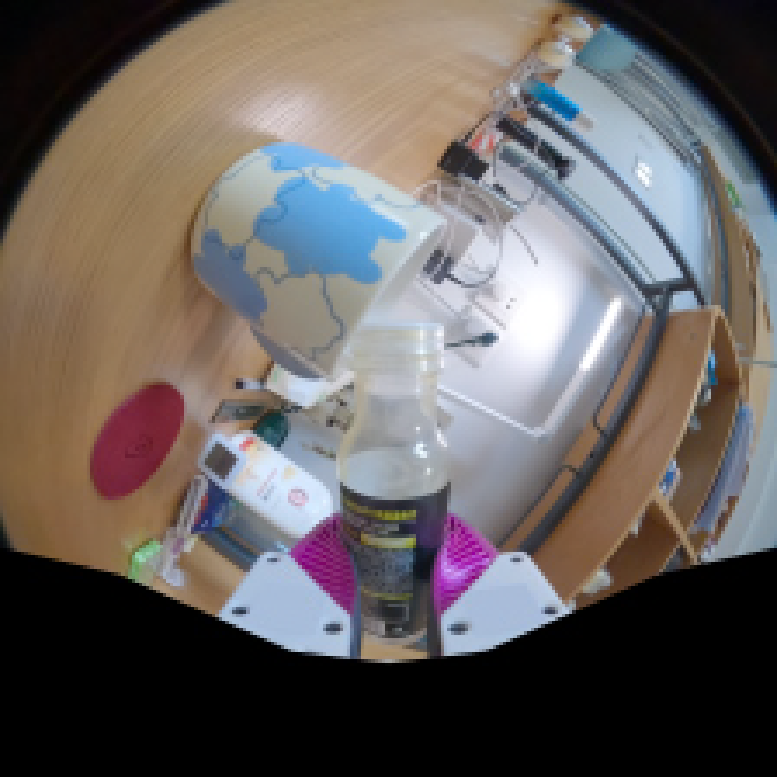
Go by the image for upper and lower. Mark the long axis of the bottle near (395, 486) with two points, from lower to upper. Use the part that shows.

(395, 643) and (394, 323)

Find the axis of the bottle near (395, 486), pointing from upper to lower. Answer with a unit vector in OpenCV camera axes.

(0.01, 1.00, 0.07)

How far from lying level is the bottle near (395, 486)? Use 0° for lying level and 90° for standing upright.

36 degrees

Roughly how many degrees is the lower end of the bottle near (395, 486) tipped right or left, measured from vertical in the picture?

0 degrees

